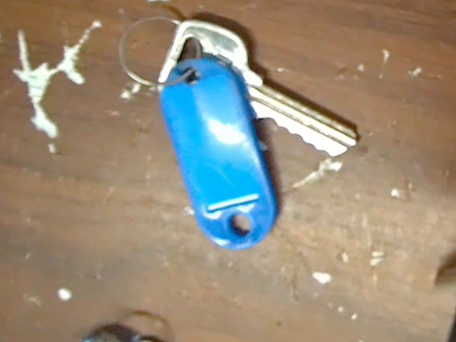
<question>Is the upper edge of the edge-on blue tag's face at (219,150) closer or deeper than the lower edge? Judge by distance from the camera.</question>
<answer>closer</answer>
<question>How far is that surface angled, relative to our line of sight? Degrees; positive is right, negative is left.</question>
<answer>-24</answer>
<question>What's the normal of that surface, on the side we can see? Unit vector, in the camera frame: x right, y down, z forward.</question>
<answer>x=-0.37, y=0.32, z=-0.87</answer>
